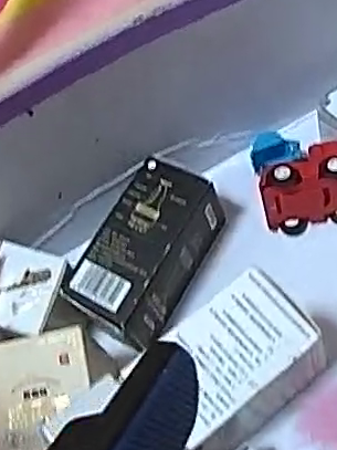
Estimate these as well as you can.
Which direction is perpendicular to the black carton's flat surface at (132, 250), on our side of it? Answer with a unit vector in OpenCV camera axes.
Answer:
x=-0.24, y=-0.47, z=-0.85
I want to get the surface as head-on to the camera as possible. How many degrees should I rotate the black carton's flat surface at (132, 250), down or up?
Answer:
Turn it 27 degrees down
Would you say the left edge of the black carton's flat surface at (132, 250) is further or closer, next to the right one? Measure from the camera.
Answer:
Further
